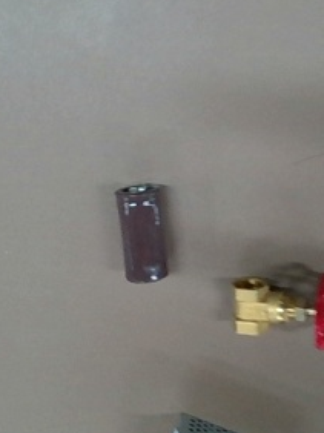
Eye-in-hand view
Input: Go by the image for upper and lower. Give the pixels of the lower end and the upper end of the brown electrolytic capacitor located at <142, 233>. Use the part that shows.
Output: <147, 282> and <137, 184>
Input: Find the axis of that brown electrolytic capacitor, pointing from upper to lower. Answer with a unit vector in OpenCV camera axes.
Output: [0.09, 0.99, 0.14]
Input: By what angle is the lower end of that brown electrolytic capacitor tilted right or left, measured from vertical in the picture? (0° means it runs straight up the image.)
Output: right by 6°
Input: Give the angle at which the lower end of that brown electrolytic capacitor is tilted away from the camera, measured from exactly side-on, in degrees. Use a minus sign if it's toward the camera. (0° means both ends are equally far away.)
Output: 10
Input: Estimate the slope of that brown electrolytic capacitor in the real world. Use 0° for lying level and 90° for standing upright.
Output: 6°
